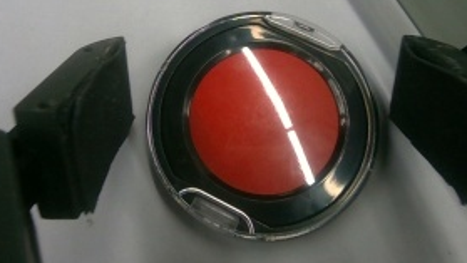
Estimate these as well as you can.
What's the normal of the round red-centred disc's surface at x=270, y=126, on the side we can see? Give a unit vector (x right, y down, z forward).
[-0.02, -0.16, -0.99]

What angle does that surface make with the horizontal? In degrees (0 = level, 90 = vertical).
3 degrees

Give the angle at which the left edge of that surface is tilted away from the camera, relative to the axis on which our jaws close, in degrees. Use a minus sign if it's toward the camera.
1

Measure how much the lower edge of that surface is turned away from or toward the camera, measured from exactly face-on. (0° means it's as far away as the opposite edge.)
10 degrees toward

